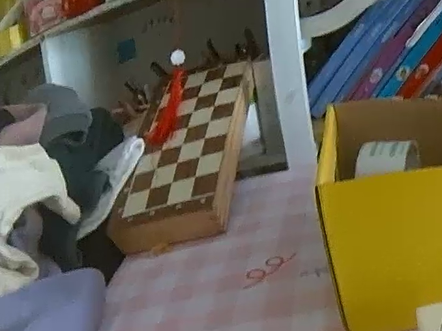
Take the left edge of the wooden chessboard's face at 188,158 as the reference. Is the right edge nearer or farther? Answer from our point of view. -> Nearer.
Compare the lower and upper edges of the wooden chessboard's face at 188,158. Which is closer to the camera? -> Lower.
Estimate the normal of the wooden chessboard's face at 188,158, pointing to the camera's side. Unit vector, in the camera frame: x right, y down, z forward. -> x=-0.35, y=-0.69, z=-0.64
